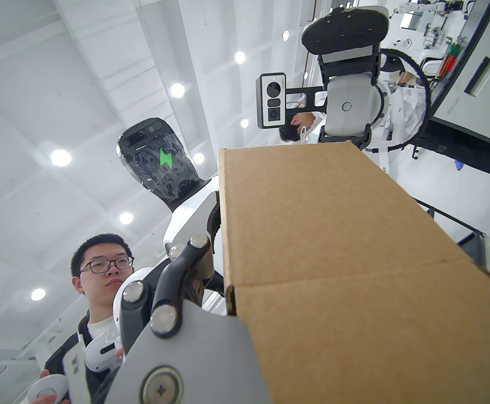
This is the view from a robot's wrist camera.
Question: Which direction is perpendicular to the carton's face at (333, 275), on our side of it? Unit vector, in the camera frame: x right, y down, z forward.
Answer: [-0.02, -0.68, -0.73]

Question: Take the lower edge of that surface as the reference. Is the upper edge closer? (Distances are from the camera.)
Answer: No.

